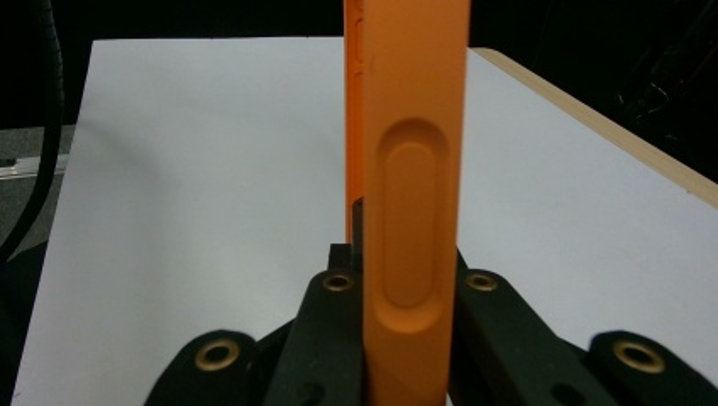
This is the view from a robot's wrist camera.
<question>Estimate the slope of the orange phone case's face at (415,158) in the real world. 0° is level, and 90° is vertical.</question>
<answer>65°</answer>
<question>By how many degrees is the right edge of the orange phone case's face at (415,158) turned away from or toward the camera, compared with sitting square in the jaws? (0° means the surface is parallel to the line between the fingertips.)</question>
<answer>Toward by 2°</answer>
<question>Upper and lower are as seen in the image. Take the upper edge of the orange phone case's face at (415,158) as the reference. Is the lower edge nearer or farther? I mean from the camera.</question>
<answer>Farther</answer>
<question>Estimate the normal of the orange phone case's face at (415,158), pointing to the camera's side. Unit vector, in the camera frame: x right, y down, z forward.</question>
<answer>(-0.03, 0.29, -0.96)</answer>
